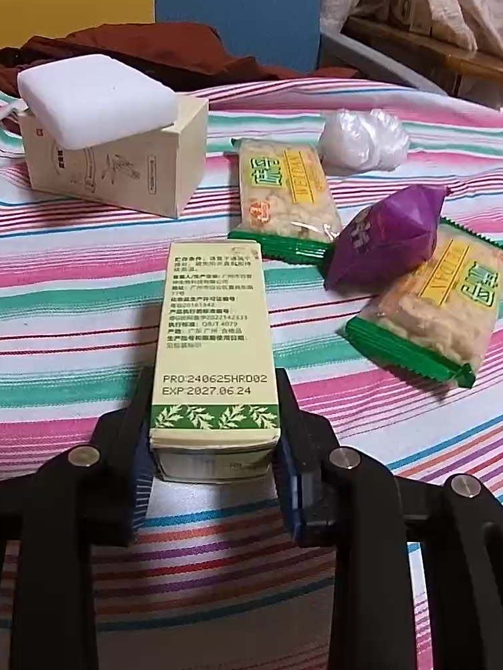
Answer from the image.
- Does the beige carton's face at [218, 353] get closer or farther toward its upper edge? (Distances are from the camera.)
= Farther.
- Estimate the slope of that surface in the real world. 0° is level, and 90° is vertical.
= 5°.
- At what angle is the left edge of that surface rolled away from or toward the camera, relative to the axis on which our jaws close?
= 2° away.
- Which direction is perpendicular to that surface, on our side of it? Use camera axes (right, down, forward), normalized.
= [0.04, -0.58, -0.81]
